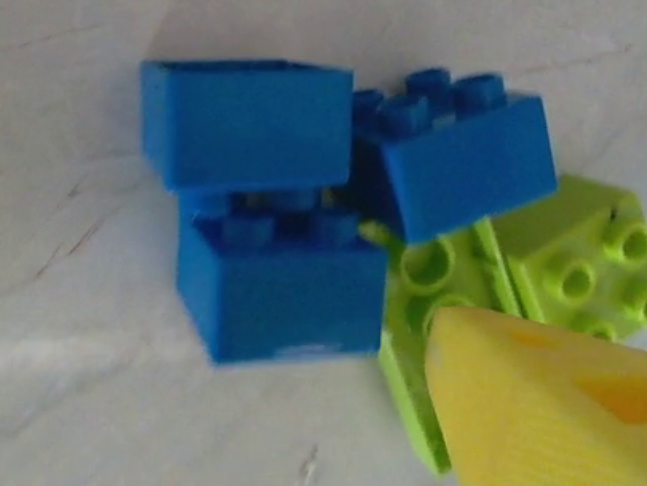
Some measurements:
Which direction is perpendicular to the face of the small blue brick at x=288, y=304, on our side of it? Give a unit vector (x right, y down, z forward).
(0.39, 0.32, -0.87)
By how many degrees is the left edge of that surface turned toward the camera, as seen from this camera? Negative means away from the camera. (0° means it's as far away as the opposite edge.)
21
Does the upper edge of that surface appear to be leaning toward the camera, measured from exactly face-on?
Yep
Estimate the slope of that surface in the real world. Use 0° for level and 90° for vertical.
1°
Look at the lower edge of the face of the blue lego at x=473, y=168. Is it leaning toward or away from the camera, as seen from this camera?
Away
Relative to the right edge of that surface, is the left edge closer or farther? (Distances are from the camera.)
Closer
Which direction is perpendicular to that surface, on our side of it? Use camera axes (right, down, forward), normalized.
(0.39, 0.27, -0.88)
